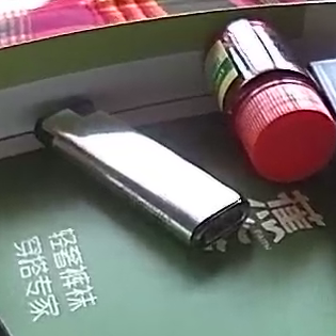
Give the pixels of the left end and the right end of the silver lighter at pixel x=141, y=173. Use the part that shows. x=46, y=111 and x=236, y=237
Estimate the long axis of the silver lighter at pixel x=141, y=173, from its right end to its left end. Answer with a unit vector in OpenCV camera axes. (-0.68, -0.44, 0.59)
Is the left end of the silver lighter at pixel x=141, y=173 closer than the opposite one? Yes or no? no
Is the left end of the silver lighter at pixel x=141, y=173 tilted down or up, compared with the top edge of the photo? up
